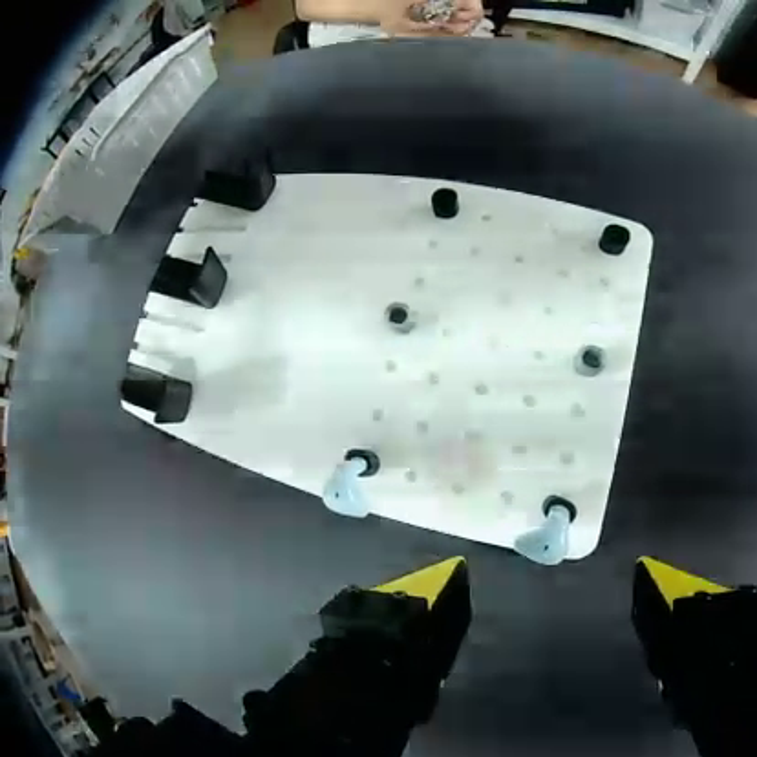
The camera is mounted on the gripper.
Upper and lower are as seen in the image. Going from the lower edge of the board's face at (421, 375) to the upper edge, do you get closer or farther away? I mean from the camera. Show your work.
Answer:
Normal (right, down, forward): (-0.31, -0.21, -0.93)
Result: farther away
